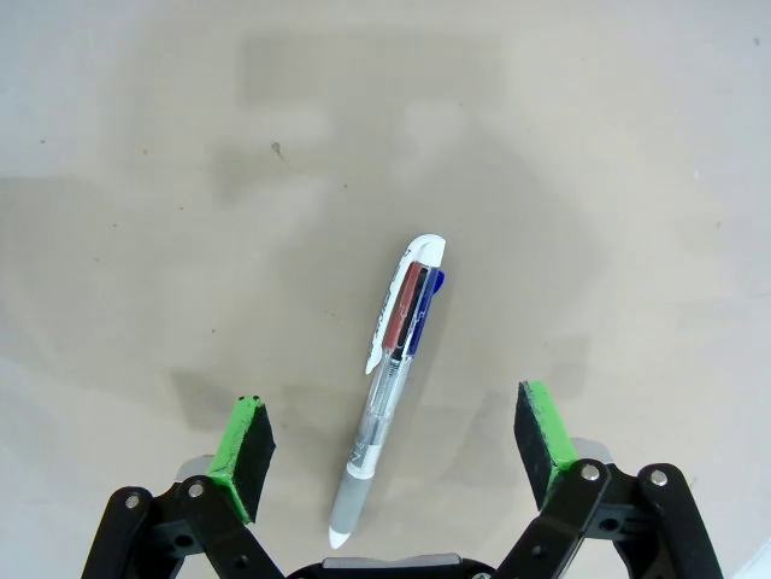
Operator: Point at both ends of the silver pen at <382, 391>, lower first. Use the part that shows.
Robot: <336, 548> and <427, 233>
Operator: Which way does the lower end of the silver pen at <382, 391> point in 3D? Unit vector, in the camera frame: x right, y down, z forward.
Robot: [-0.24, 0.93, 0.28]
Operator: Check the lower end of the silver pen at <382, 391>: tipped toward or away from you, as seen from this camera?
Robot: Away from me
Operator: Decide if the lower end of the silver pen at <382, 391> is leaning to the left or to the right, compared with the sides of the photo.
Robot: To the left
